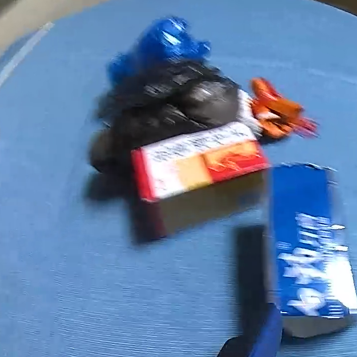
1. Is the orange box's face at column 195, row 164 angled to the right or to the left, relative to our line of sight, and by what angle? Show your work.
Normal (right, down, forward): x=-0.10, y=-0.64, z=-0.76
Result: 4° left
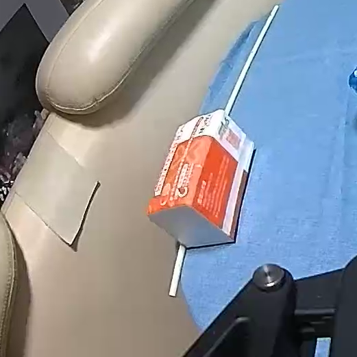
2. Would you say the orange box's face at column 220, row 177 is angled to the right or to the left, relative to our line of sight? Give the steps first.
Normal (right, down, forward): x=0.57, y=-0.23, z=-0.79
Result: right
